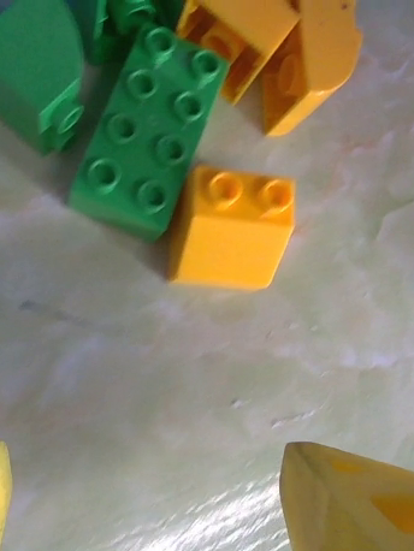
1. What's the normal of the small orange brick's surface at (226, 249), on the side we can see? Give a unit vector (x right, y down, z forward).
[0.17, 0.65, -0.74]
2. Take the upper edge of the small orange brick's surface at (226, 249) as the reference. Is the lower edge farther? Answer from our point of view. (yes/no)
Yes.
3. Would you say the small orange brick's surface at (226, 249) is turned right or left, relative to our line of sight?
Right.
